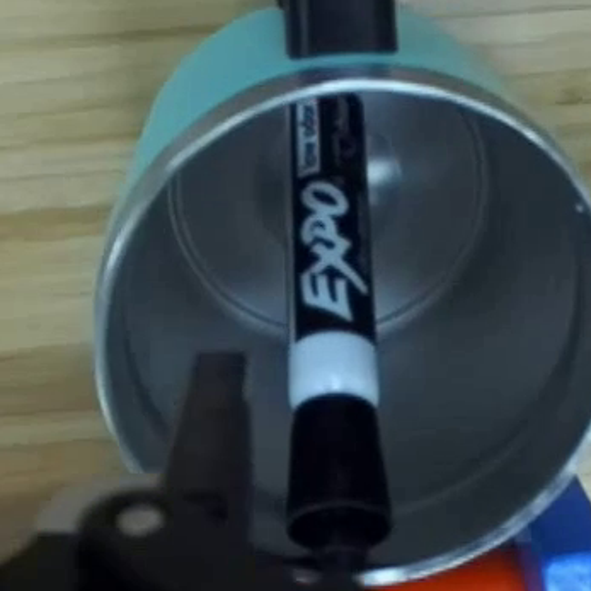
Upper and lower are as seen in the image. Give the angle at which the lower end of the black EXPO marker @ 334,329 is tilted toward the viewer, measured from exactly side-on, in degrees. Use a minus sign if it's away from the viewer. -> 32
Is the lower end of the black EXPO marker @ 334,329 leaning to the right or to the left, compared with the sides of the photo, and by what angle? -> right by 1 degree
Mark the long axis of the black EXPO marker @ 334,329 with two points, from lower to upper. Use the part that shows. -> 337,570 and 330,94
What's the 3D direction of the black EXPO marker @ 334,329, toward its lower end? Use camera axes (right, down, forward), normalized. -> (0.00, 0.84, -0.54)
